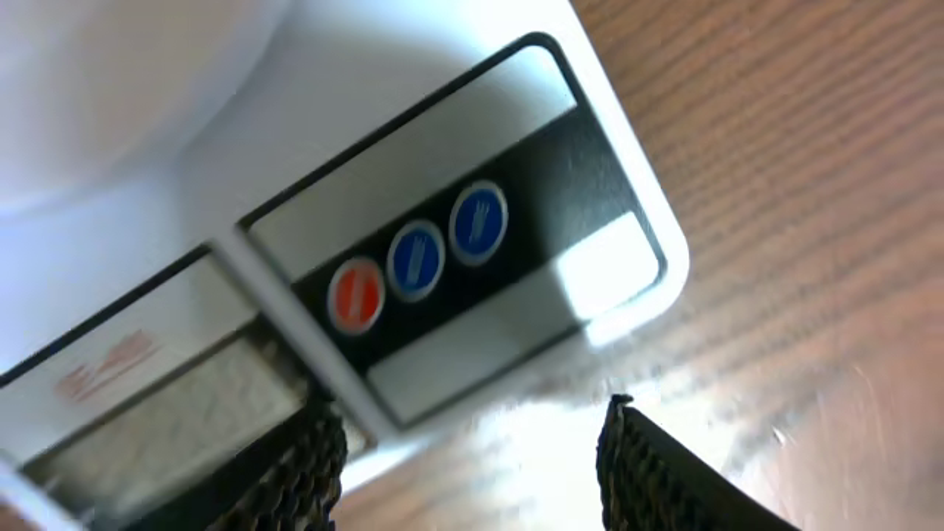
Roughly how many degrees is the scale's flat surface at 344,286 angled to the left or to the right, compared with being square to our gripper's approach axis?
Right by 4°
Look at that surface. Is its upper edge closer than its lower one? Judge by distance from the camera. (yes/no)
Yes
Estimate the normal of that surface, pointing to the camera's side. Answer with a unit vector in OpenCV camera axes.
(0.07, 0.27, -0.96)
